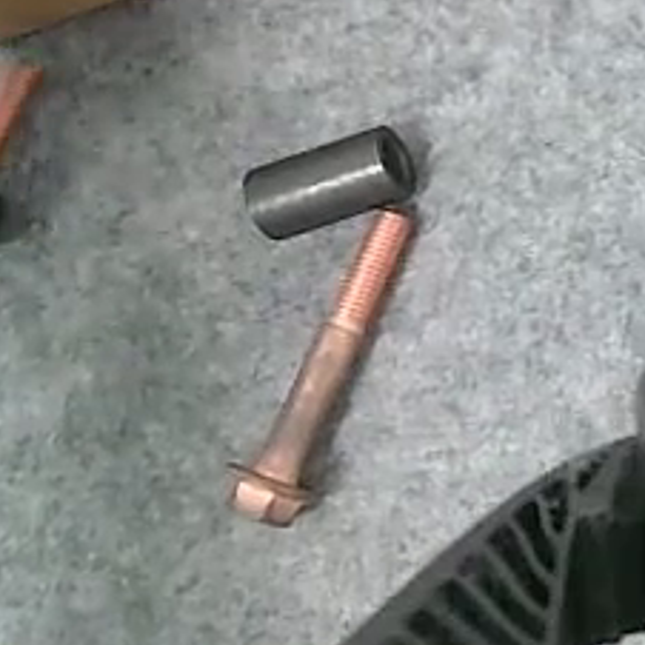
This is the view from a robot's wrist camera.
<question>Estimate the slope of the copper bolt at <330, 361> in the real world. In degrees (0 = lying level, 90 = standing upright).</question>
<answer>5°.</answer>
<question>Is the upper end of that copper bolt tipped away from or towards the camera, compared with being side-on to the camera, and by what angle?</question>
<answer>3° away from the camera.</answer>
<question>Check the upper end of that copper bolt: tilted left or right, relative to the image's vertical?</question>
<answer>Right.</answer>
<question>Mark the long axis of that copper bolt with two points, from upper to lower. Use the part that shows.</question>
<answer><401, 211> and <255, 519></answer>
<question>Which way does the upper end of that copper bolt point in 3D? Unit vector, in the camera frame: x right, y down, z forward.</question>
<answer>[0.40, -0.91, 0.07]</answer>
